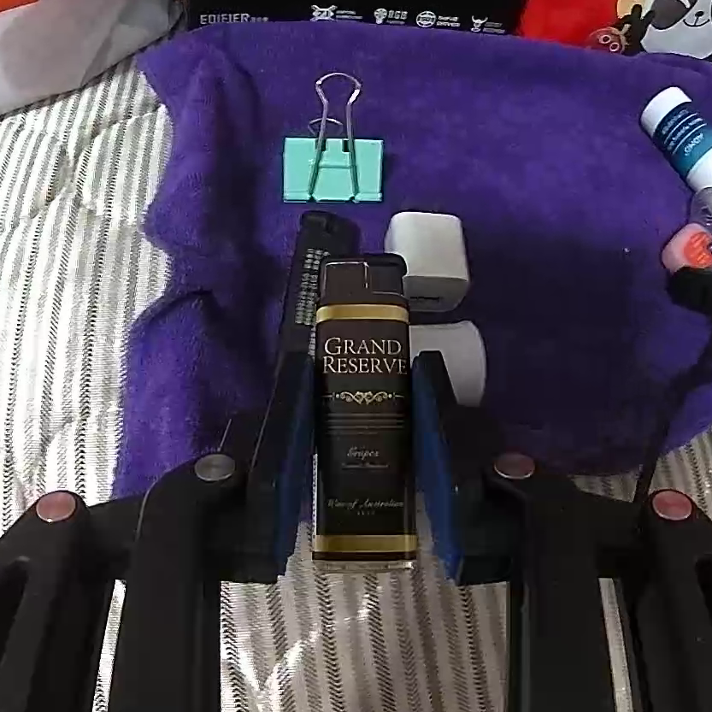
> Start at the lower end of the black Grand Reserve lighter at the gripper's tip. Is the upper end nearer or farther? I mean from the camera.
farther
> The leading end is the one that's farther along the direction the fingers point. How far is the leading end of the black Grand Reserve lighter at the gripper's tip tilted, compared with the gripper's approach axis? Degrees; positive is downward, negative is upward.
-44
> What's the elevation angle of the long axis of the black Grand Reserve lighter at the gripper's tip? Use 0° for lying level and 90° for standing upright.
4 deg
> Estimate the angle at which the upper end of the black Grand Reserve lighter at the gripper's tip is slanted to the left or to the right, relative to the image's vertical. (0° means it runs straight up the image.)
0 deg
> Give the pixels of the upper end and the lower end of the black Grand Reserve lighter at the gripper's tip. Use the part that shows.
<366, 254> and <366, 563>
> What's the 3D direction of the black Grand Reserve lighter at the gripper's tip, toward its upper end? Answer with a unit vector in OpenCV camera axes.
[0.01, -0.96, 0.29]
